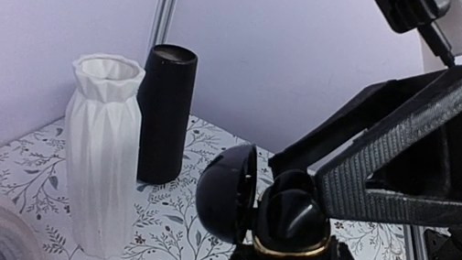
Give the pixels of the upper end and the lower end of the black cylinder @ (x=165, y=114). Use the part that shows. (x=173, y=45) and (x=160, y=184)
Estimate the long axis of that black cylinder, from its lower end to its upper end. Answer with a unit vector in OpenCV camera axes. (0.18, -0.87, -0.47)
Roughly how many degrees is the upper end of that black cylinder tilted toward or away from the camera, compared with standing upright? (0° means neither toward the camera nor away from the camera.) away by 3°
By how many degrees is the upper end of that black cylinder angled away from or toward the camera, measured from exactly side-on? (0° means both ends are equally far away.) toward by 28°
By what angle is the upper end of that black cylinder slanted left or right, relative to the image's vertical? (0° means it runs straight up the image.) right by 6°
